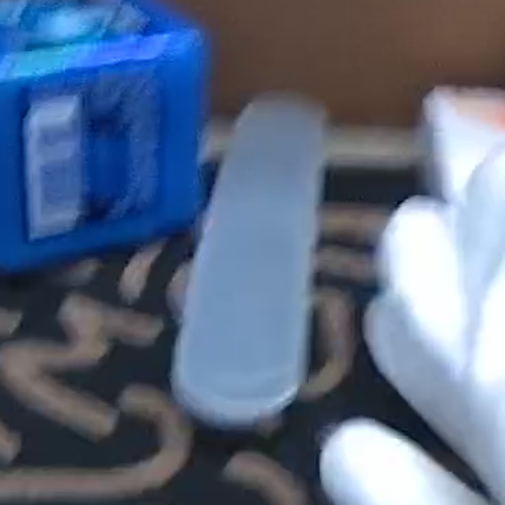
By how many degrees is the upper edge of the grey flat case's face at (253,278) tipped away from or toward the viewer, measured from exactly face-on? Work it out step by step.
Normal (right, down, forward): x=0.12, y=-0.81, z=-0.58
Result: 53° away from the viewer
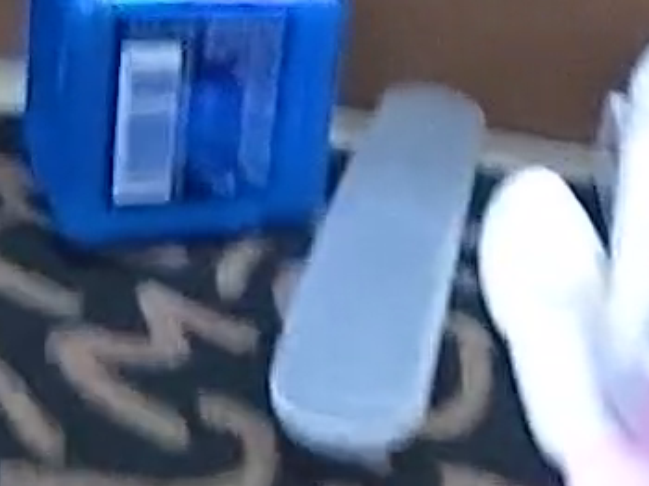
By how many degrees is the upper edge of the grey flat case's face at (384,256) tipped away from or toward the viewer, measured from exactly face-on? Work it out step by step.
Normal (right, down, forward): x=0.16, y=-0.83, z=-0.54
Result: 57° away from the viewer
